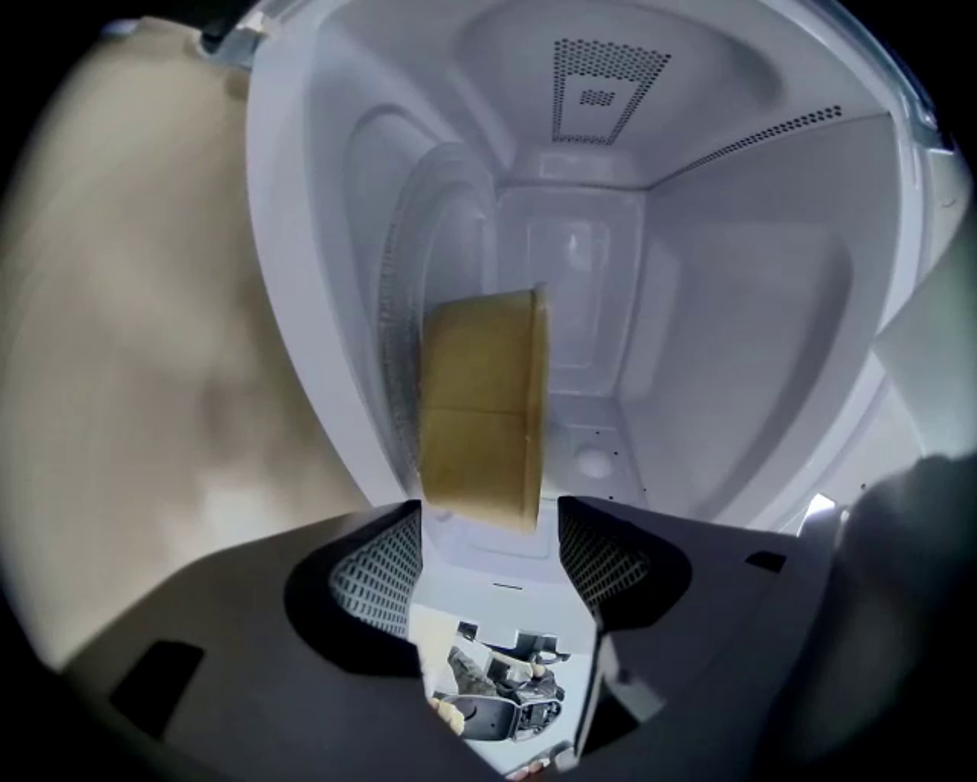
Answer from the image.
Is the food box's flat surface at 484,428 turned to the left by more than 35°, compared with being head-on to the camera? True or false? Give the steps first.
Normal (right, down, forward): (-0.29, -0.01, -0.96)
Result: false
